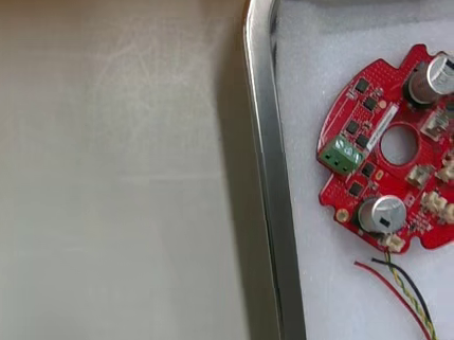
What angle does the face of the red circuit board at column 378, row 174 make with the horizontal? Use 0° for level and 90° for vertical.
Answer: 4°
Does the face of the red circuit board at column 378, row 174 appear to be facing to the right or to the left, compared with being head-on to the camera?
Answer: to the right
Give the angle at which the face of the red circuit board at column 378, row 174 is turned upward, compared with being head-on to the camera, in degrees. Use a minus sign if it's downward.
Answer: 4
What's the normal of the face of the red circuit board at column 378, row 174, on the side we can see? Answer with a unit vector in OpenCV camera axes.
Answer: [0.22, -0.09, -0.97]
